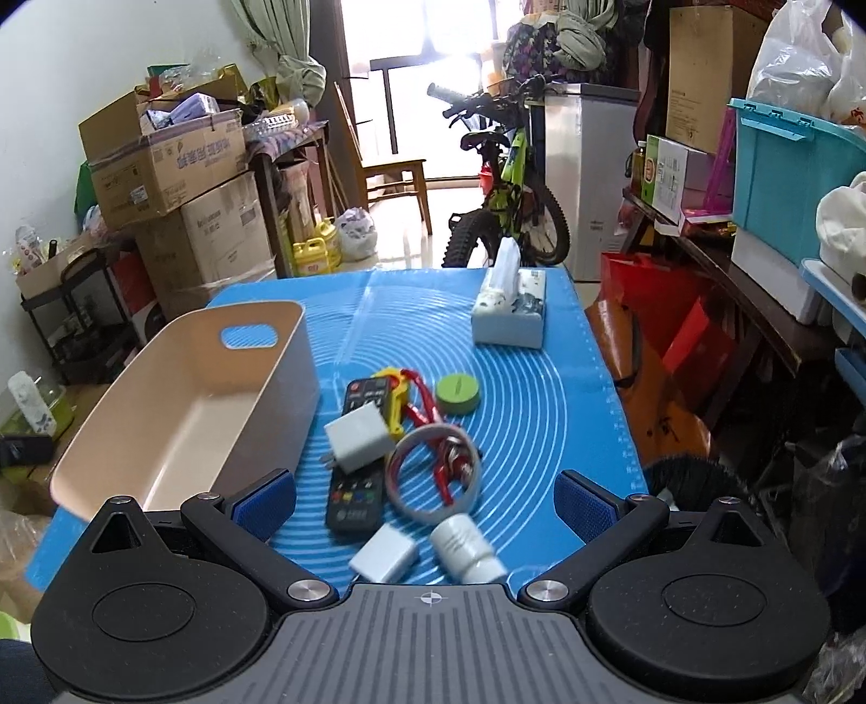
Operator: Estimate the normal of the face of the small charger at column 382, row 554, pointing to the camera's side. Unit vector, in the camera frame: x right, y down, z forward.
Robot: [-0.08, -0.81, -0.59]
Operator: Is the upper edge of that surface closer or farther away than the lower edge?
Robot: farther away
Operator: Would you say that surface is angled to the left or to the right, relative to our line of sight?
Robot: left
